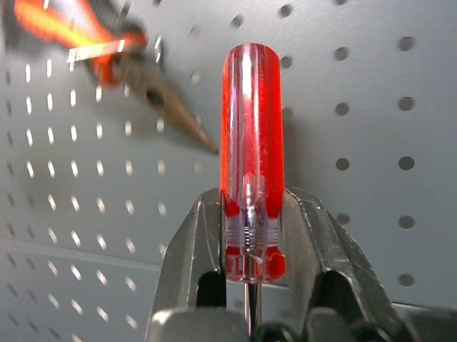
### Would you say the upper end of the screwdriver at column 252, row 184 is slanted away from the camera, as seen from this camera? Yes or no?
yes

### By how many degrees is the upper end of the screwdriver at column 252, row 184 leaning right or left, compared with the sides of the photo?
0°

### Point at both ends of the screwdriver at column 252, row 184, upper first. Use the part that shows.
column 251, row 43 and column 252, row 331

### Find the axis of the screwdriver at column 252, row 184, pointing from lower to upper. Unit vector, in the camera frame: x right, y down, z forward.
[0.01, -0.98, 0.19]

